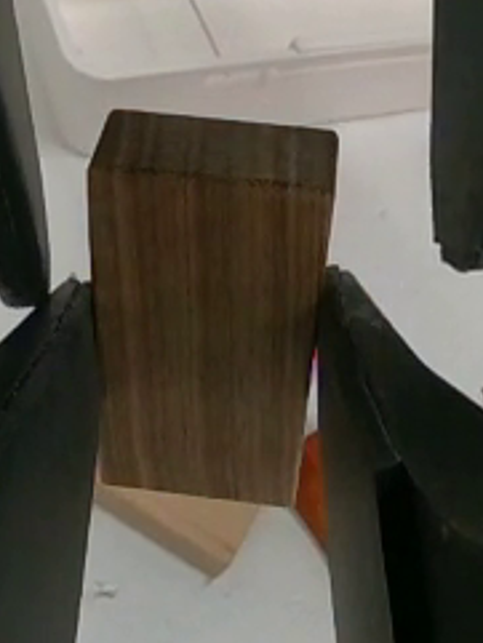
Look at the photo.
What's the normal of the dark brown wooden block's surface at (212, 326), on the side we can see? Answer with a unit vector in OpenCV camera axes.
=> (-0.07, 0.68, -0.73)
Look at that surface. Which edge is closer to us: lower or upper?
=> the upper edge
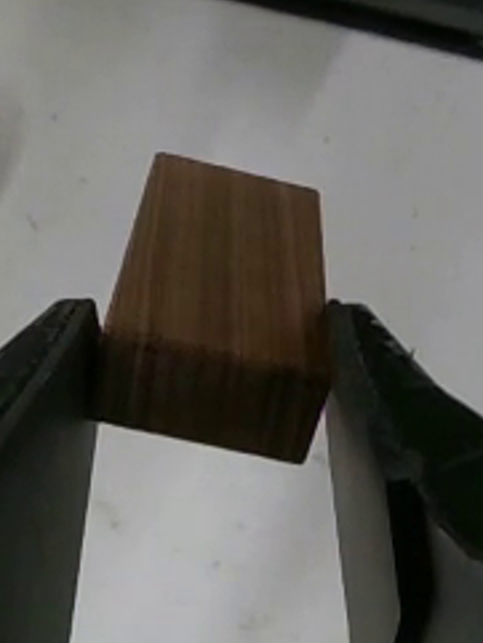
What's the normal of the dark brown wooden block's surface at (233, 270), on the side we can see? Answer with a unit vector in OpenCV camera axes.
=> (0.19, -0.82, -0.53)
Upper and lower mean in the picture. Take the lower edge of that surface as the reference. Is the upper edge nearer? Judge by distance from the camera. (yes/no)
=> no
